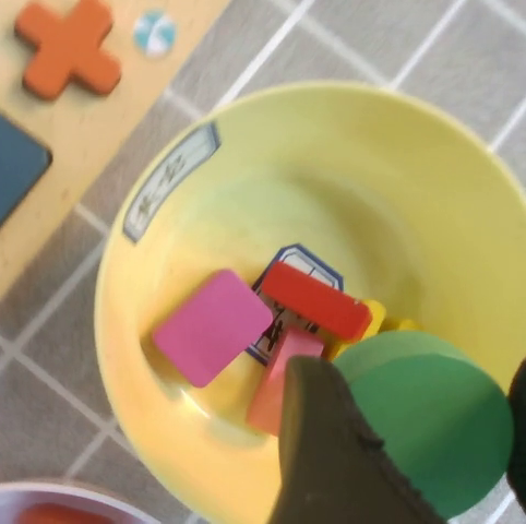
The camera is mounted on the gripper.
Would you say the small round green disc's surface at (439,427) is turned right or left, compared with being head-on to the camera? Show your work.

Normal (right, down, forward): [0.11, 0.24, -0.96]
Result: Right

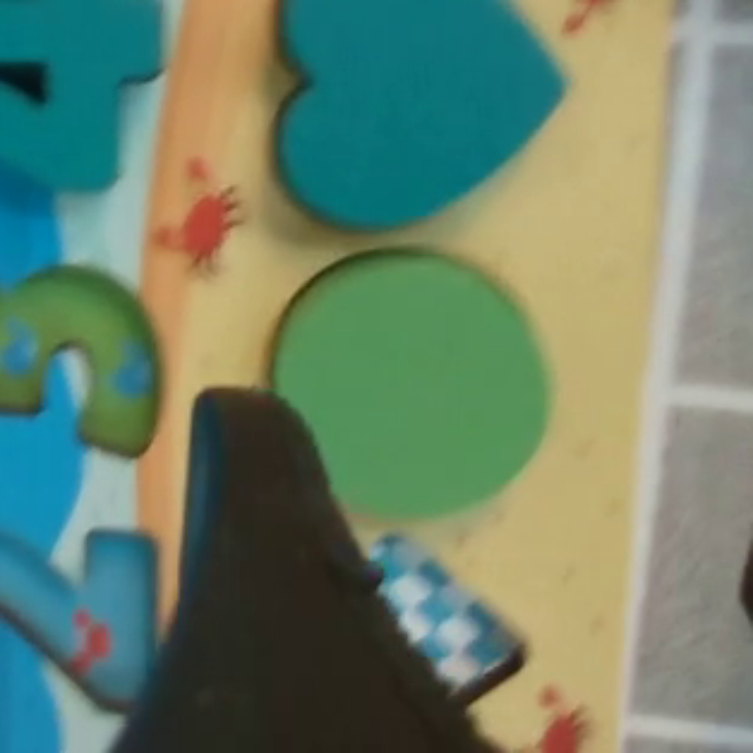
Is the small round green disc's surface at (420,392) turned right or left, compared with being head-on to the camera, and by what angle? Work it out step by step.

Normal (right, down, forward): [0.09, 0.24, -0.97]
Result: 7° right

